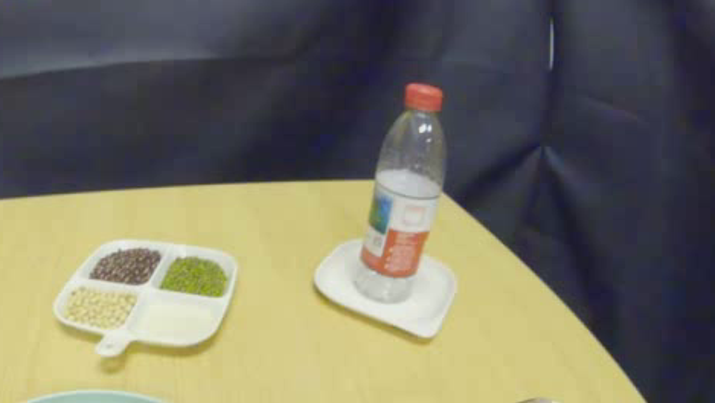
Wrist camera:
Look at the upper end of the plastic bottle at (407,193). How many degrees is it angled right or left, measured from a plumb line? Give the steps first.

Ends: upper (422,83); lower (380,301)
Axis, lower to upper (right, down, forward): x=0.17, y=-0.95, z=-0.25
Up: x=0.16, y=-0.91, z=-0.38
Result: left by 1 deg

